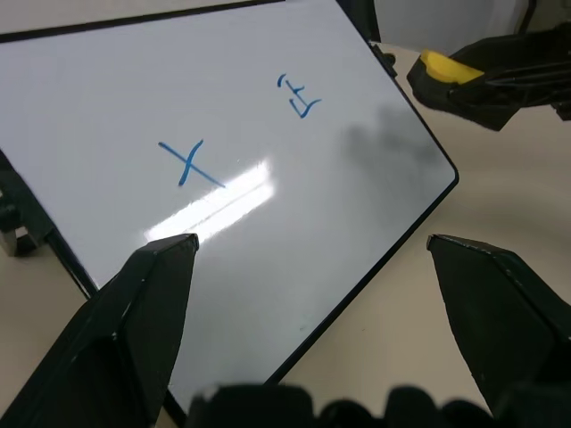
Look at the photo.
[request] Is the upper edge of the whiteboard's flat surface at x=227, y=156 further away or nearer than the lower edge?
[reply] further away
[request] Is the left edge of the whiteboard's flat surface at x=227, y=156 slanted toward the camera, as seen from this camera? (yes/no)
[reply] yes
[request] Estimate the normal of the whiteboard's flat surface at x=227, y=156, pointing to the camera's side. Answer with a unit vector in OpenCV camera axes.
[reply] [0.48, -0.35, -0.80]
